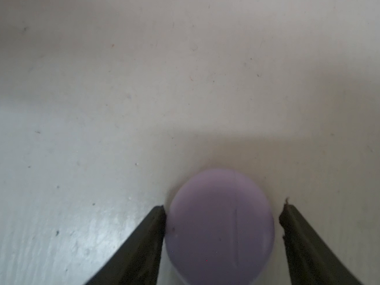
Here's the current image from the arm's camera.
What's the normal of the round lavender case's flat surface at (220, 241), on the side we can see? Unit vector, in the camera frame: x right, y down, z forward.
x=-0.15, y=0.02, z=-0.99
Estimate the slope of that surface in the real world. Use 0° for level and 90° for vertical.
2°
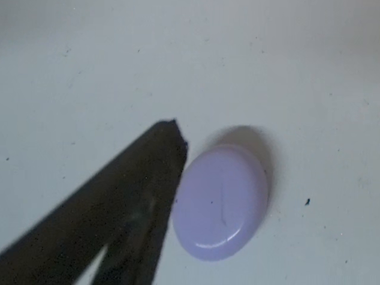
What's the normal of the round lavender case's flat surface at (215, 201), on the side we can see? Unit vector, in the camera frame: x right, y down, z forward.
x=-0.43, y=-0.07, z=-0.90
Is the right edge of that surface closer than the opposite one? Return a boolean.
true
